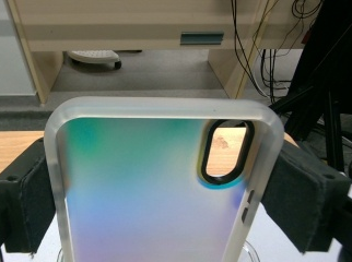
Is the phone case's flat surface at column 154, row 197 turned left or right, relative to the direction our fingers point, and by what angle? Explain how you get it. Normal (right, down, forward): x=0.23, y=0.44, z=-0.87
Fingers: x=-0.16, y=-0.31, z=0.94
Result: 4 deg right
